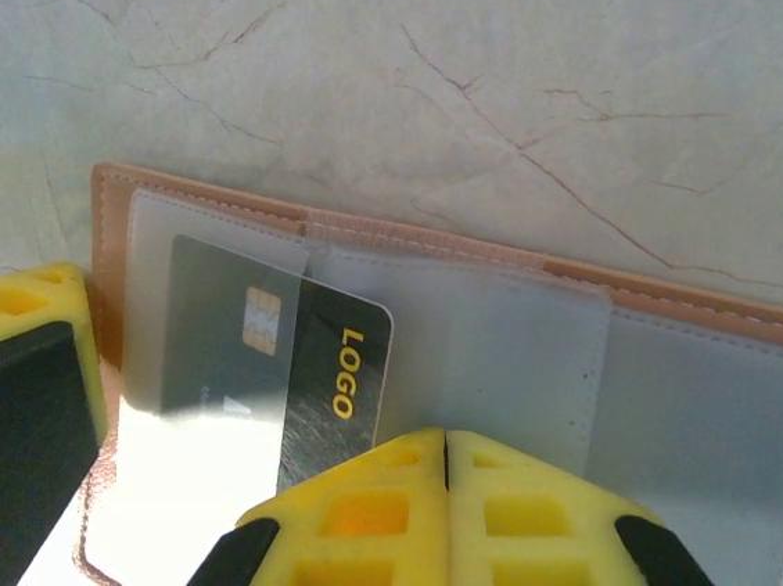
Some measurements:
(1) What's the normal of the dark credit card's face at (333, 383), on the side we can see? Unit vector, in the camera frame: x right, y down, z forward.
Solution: (-0.45, 0.17, -0.88)
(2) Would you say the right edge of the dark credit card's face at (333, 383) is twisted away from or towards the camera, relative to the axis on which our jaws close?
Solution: Towards the camera.
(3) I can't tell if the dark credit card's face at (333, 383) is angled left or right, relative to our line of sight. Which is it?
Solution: Left.
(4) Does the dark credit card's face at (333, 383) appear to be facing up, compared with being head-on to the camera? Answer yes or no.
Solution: No.
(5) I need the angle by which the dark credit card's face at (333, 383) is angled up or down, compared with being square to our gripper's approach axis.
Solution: Up by 20°.
